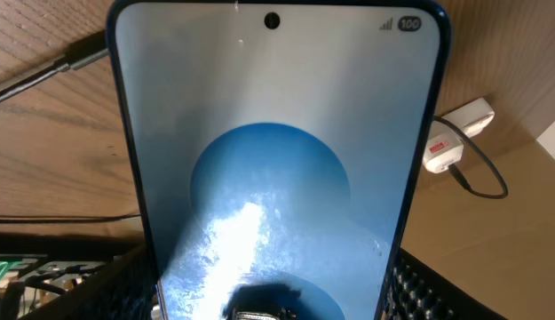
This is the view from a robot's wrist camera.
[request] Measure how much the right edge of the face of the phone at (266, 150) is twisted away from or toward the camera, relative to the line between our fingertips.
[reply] Toward by 3 degrees
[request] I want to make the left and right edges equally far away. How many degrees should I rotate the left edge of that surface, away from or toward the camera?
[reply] Turn it toward the camera by 5 degrees
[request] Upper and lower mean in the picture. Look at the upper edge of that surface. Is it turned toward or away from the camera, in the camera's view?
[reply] Toward
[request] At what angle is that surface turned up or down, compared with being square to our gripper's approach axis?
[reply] Up by 4 degrees
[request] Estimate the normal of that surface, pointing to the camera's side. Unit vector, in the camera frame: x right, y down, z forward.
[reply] (-0.04, 0.38, -0.93)
